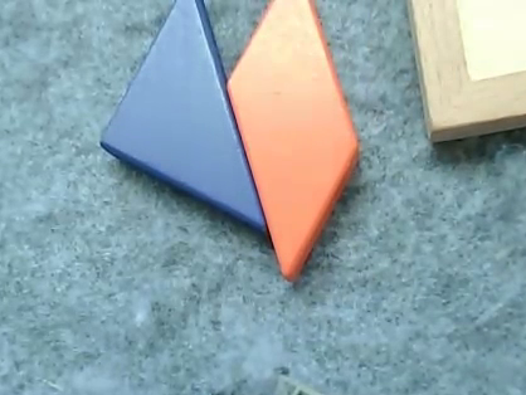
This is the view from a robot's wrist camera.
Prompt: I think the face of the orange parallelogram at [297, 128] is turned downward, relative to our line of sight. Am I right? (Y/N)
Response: N

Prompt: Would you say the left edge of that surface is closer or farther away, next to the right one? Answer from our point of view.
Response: Farther away.

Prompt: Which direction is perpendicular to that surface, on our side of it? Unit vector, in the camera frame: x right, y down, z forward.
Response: x=-0.19, y=-0.24, z=-0.95

